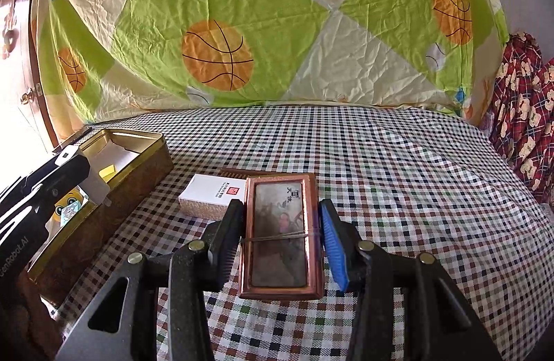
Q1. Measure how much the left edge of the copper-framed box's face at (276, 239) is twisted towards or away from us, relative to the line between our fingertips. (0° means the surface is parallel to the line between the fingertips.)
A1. 9 degrees away from us

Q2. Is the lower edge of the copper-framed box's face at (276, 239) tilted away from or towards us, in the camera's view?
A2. towards us

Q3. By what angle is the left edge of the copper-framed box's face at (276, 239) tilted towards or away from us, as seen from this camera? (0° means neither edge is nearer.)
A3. 10 degrees away from us

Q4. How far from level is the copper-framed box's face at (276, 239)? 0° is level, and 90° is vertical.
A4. 23 degrees

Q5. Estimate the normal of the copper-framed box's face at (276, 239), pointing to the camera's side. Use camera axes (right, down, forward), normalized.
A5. [-0.16, -0.46, -0.88]

